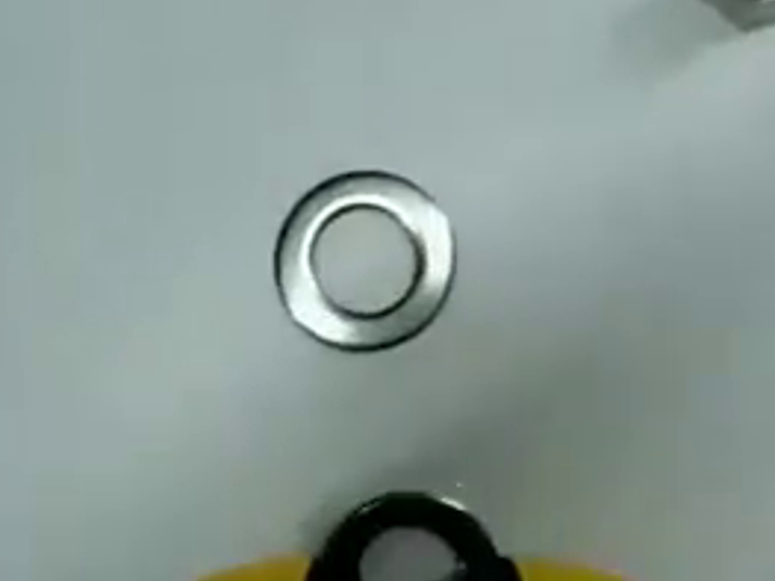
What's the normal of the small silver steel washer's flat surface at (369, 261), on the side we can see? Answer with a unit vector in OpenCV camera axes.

(-0.05, -0.06, -1.00)

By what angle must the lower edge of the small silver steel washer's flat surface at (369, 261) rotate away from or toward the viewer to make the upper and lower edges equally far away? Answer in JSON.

{"turn": "away", "degrees": 6}

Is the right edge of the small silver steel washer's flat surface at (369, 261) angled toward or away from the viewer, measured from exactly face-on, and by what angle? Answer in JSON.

{"direction": "toward", "degrees": 4}

